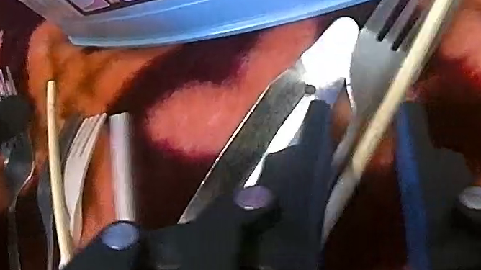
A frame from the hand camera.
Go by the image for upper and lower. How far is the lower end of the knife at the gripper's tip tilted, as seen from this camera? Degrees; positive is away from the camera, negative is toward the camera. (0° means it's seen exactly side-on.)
0
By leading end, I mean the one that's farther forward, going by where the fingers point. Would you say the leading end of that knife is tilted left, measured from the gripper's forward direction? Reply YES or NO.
NO
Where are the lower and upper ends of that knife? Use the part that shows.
(x=180, y=223) and (x=358, y=24)
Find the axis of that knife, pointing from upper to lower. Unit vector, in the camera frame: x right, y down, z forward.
x=-0.67, y=0.74, z=0.06
